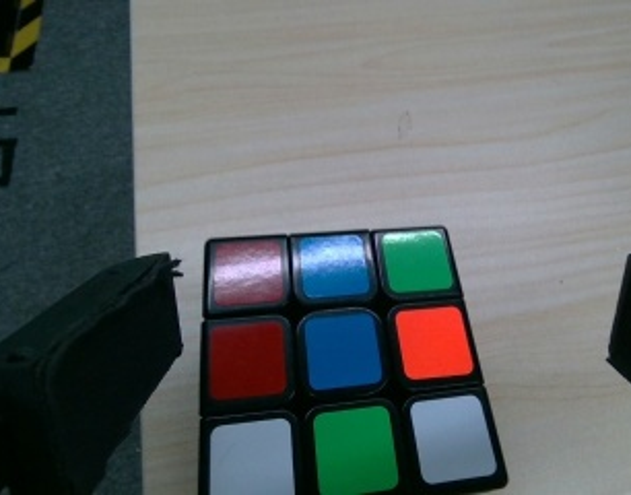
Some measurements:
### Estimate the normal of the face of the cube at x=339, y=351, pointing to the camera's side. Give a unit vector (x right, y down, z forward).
x=0.01, y=-0.46, z=-0.89

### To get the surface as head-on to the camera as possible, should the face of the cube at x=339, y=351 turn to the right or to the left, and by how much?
turn it 3° left

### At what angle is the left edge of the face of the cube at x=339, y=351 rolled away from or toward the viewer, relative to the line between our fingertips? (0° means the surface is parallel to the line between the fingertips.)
5° toward

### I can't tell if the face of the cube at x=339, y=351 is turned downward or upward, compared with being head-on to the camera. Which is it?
up

